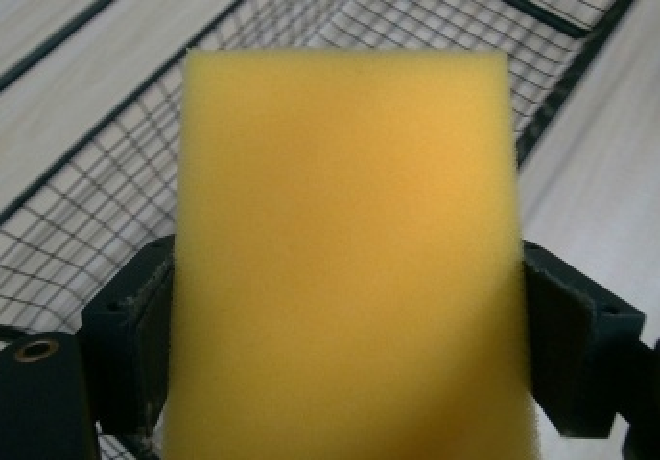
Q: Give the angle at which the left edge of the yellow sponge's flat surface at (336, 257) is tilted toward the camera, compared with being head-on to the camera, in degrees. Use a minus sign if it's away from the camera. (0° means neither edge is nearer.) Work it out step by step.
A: Normal (right, down, forward): x=0.07, y=-0.12, z=-0.99
Result: 5
